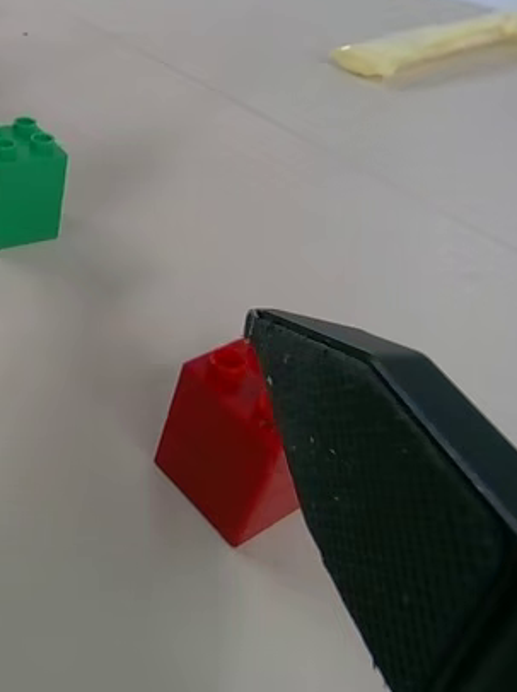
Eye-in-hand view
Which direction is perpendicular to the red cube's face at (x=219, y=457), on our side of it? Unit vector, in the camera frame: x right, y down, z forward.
(-0.65, 0.31, -0.69)
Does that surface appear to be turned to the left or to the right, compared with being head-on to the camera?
To the left
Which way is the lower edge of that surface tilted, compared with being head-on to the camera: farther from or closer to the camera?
Farther from the camera
